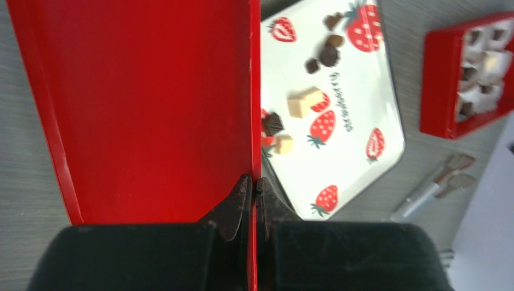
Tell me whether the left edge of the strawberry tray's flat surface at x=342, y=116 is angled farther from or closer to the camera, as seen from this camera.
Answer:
closer to the camera
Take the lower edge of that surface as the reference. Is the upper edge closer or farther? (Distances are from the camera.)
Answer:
closer
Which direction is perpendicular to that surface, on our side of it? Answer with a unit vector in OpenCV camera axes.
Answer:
[0.41, 0.29, -0.86]
